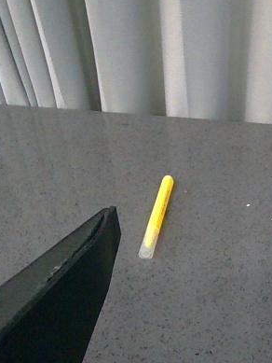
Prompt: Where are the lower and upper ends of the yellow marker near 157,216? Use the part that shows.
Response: 143,258 and 169,175

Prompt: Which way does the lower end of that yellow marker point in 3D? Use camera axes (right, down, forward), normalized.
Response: [-0.26, 0.63, -0.73]

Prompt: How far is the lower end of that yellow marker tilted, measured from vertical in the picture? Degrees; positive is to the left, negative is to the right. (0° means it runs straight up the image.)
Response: 17

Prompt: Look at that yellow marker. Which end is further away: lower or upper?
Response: upper

